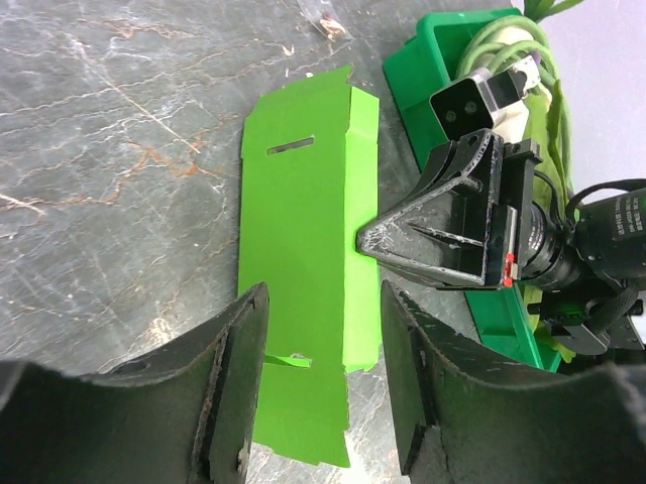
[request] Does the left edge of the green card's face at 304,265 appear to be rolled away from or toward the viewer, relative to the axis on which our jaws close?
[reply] away
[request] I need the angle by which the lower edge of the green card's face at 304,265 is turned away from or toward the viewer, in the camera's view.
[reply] 6 degrees toward
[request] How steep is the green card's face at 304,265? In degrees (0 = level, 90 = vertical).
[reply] 75 degrees
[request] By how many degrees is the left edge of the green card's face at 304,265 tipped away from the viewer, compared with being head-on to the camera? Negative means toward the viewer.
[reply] 38
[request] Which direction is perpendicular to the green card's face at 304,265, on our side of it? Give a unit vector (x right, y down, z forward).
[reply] x=-0.57, y=-0.13, z=-0.81
